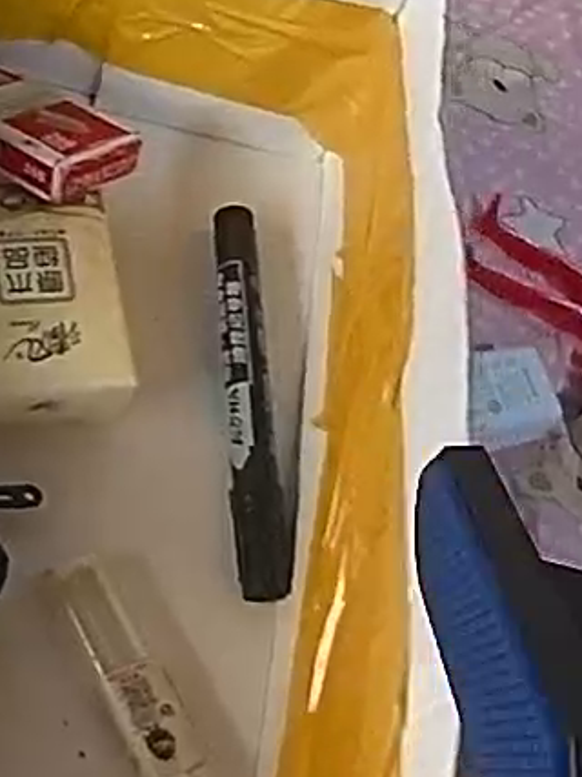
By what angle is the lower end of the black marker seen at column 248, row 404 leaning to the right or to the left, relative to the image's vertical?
6° to the right
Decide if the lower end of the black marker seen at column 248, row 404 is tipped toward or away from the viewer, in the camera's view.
toward the viewer
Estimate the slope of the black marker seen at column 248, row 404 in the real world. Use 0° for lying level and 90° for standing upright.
2°
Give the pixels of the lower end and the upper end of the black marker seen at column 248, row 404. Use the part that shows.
column 267, row 602 and column 229, row 206
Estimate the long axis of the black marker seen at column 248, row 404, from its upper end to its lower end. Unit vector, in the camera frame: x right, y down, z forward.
[0.11, 0.91, -0.41]
